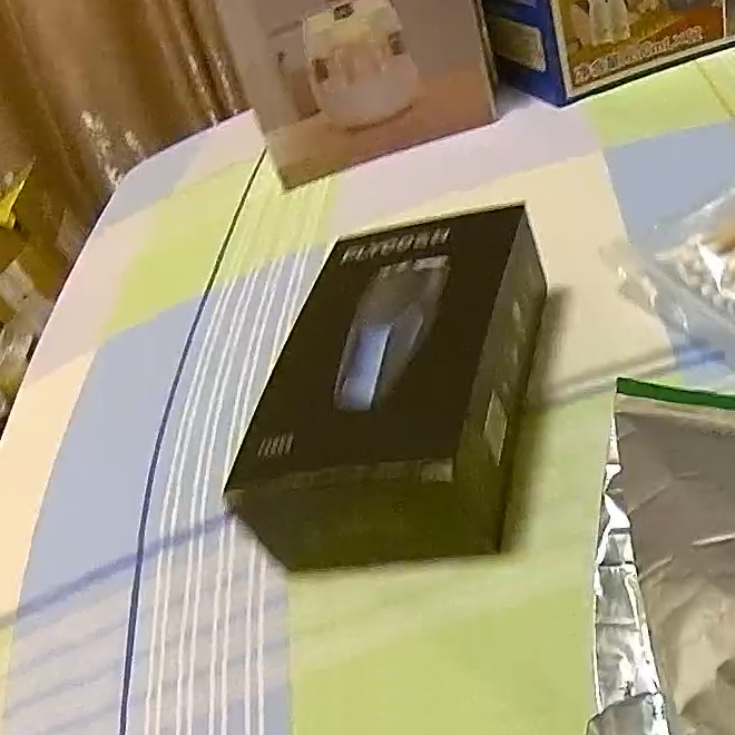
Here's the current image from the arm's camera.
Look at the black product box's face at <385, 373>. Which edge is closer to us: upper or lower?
lower
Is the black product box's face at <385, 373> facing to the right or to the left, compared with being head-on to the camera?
left
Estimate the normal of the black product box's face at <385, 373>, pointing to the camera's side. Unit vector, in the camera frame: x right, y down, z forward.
[-0.37, -0.72, -0.59]
